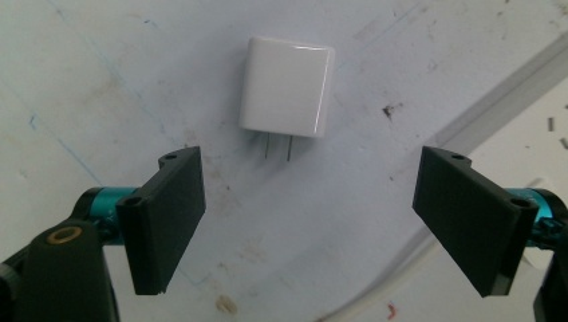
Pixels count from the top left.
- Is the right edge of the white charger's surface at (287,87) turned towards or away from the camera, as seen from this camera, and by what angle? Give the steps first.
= Normal (right, down, forward): x=0.03, y=0.13, z=-0.99
Result: Away by 2 degrees.
